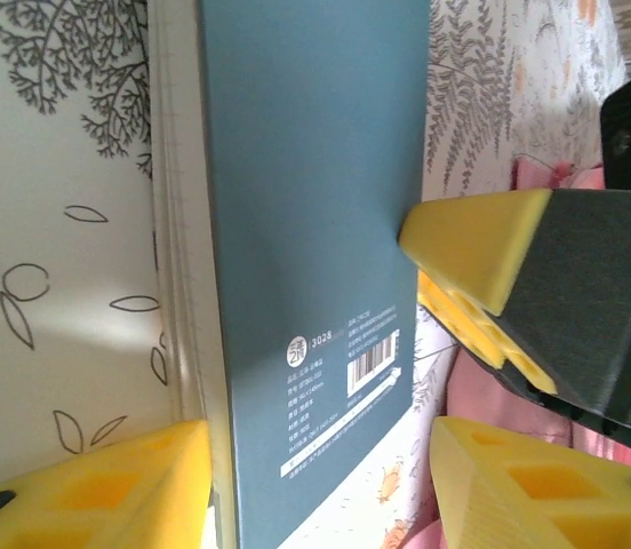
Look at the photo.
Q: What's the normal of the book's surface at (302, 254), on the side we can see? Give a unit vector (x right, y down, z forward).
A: x=0.80, y=0.16, z=-0.58
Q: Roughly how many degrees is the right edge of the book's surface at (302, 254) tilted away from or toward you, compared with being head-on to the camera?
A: away by 52°
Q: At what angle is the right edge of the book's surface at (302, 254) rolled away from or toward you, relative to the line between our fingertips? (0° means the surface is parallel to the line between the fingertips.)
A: away by 53°
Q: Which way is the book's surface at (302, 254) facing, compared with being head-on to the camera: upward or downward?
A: down
